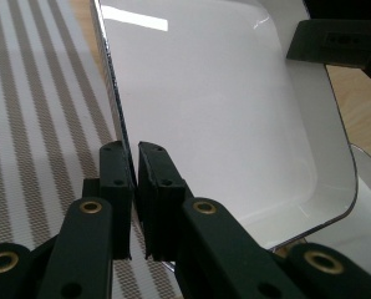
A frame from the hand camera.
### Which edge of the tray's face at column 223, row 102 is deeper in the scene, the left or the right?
The right edge.

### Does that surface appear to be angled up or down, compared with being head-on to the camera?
Up.

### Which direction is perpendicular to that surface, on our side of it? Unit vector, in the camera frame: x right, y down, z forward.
[0.51, -0.22, -0.83]

